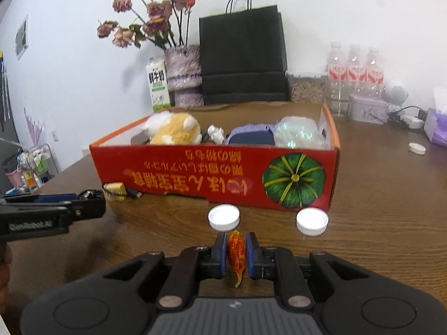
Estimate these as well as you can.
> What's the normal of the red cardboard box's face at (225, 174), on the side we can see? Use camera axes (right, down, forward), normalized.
(-0.35, 0.48, -0.80)
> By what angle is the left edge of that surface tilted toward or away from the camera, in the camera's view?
23 degrees away.
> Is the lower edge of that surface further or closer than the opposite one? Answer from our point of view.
Further.
